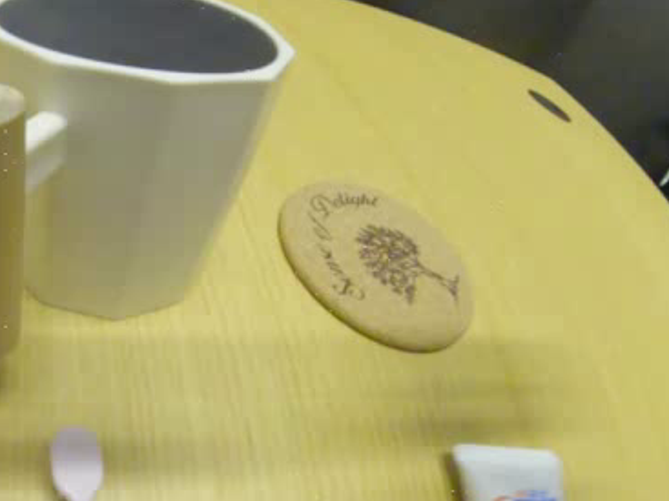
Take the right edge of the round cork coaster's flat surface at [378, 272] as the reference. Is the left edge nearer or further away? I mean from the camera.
nearer
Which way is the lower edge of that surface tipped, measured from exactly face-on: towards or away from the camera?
towards
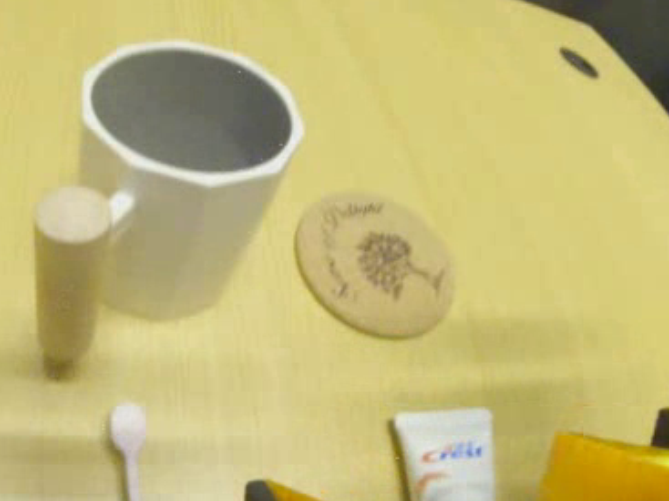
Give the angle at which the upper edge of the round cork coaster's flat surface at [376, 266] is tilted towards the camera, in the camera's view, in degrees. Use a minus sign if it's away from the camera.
-35
